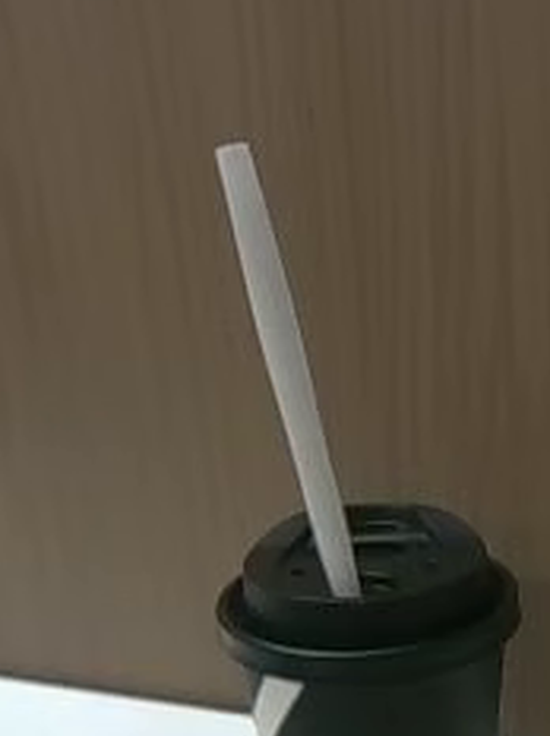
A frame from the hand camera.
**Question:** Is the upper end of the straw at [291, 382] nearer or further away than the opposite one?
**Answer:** Nearer.

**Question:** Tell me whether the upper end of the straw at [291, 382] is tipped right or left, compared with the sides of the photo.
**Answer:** Left.

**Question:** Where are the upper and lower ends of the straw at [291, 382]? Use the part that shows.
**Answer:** [229, 143] and [348, 599]

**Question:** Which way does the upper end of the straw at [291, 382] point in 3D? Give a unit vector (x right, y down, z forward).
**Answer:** x=-0.23, y=-0.94, z=-0.24

